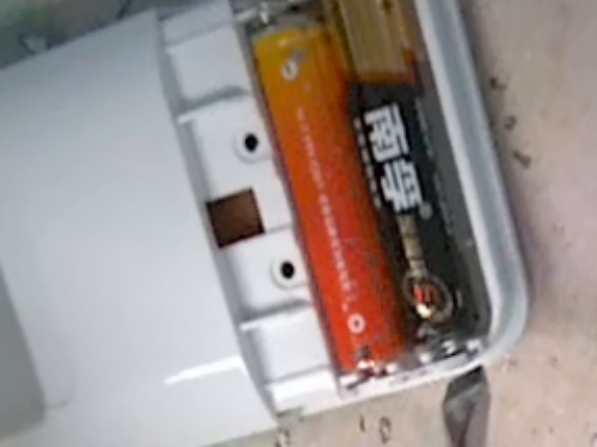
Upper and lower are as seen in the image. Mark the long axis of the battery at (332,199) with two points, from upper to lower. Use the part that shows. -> (284,18) and (378,370)
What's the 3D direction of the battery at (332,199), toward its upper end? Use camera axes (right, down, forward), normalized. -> [-0.28, -0.96, 0.02]
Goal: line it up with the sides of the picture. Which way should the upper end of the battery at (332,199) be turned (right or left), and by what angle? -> turn it 15 degrees right
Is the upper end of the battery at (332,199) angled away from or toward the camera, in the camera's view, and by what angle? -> 2 degrees away from the camera
